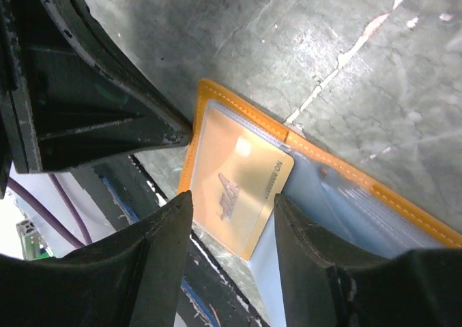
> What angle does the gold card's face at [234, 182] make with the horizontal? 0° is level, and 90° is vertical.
2 degrees.
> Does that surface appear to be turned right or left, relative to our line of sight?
Left.
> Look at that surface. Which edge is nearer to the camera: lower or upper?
The upper edge.
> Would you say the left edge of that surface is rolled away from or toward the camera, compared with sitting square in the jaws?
Away from the camera.
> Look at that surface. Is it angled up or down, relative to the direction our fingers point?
Up.
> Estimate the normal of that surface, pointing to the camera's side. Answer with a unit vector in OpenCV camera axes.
x=-0.62, y=0.35, z=-0.70
